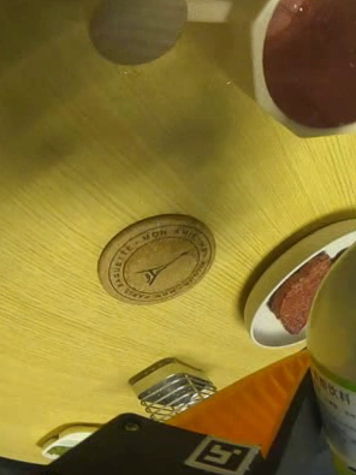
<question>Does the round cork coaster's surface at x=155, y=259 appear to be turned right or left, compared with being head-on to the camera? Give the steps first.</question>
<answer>Normal (right, down, forward): (0.40, 0.58, -0.71)
Result: Right.</answer>
